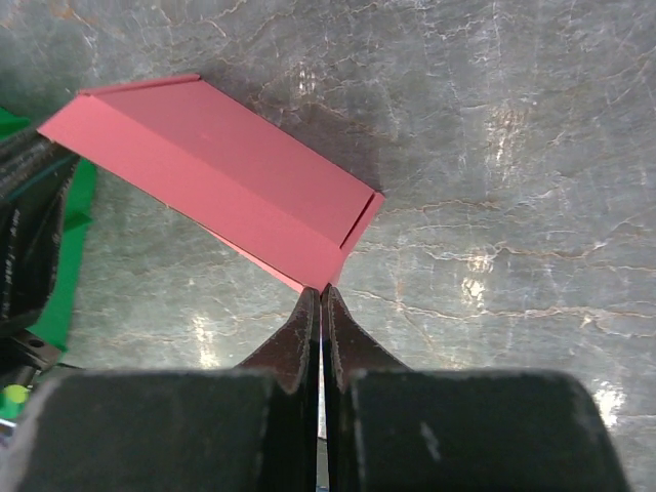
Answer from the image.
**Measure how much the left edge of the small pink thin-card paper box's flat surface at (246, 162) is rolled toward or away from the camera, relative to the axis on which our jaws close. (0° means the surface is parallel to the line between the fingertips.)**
Toward by 27°

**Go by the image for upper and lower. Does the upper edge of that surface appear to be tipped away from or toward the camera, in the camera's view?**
Away

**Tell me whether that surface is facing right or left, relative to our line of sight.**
Right

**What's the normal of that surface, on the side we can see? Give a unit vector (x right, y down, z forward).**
x=0.45, y=-0.71, z=-0.55

